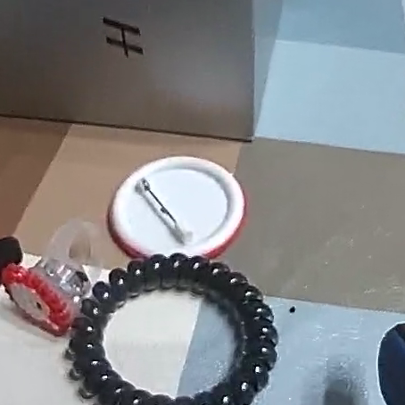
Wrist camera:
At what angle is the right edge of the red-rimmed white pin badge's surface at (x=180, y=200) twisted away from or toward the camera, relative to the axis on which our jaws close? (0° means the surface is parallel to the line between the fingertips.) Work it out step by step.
Normal (right, down, forward): x=-0.05, y=-0.64, z=-0.77
Line between the fingertips: x=1.00, y=0.00, z=0.04
Result: Toward the camera by 5 degrees.
